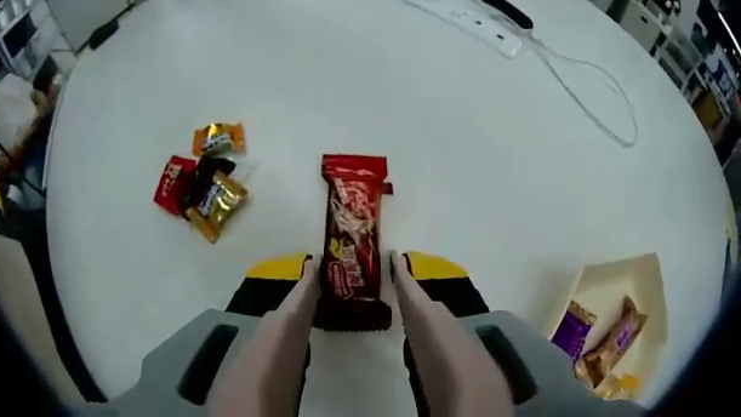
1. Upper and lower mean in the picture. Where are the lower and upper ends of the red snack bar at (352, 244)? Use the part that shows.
(348, 331) and (355, 156)
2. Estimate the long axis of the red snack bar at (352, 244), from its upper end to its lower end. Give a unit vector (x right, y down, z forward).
x=-0.01, y=0.95, z=-0.33
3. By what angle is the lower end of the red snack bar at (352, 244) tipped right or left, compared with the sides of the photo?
2 deg left
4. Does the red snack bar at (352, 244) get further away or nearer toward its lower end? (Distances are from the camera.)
nearer
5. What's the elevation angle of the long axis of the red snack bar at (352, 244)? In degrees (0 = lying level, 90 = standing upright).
1 deg
